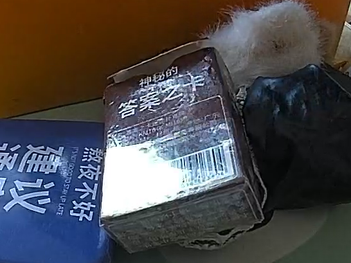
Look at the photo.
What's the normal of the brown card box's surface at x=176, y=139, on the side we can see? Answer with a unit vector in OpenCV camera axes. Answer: x=-0.31, y=-0.68, z=-0.66
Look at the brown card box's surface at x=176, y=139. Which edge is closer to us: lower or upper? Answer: the lower edge
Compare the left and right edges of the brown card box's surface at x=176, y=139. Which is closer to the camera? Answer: the right edge
